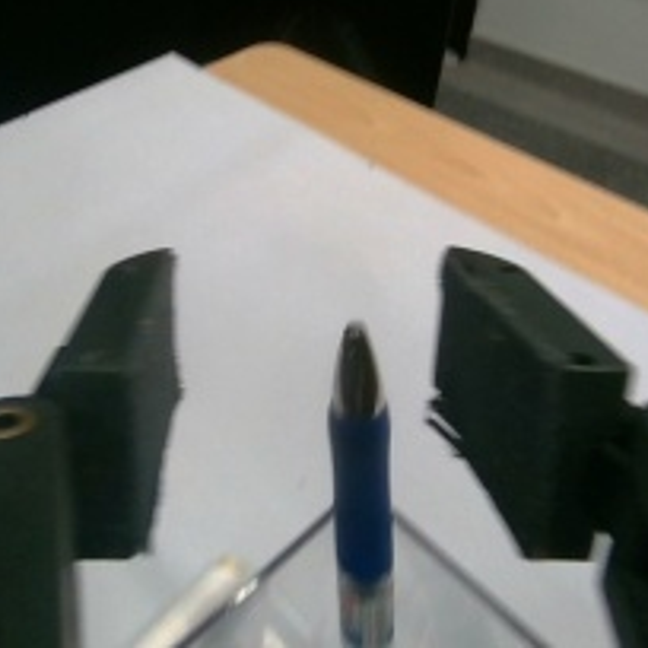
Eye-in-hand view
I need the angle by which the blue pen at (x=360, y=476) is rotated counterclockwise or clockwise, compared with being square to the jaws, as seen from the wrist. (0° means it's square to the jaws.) 6° counterclockwise
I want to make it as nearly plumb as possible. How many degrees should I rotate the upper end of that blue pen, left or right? turn it 9° right
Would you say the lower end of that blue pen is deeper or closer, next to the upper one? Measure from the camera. deeper
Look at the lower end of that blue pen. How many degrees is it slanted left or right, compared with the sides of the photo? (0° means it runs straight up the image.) 3° right
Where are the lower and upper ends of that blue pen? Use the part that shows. (x=370, y=646) and (x=352, y=325)
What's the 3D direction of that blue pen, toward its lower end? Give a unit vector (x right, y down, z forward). (0.06, 0.91, 0.41)
